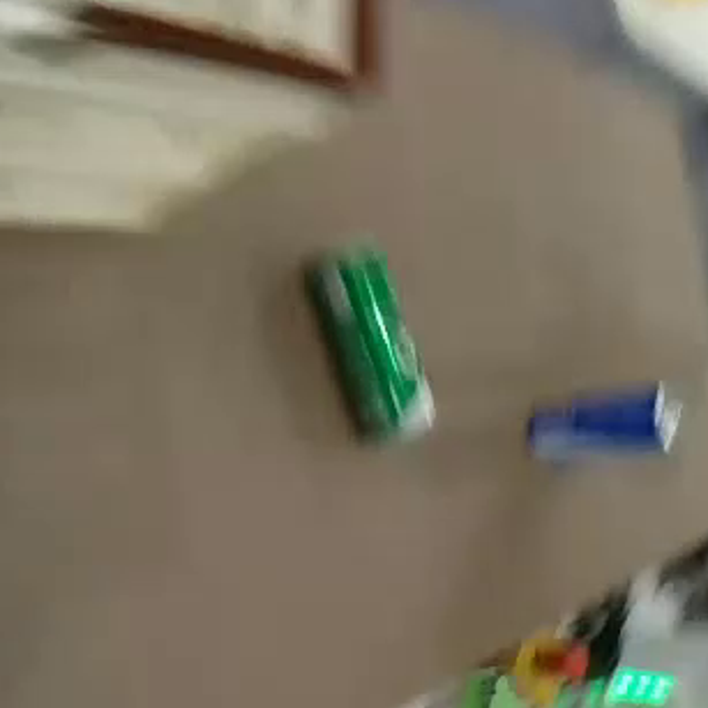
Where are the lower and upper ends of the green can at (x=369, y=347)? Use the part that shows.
(x=404, y=441) and (x=337, y=252)
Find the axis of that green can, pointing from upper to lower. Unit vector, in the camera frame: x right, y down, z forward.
(0.35, 0.94, -0.03)
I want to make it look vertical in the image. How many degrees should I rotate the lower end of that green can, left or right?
turn it left by 20°
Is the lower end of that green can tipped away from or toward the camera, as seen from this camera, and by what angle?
toward by 2°
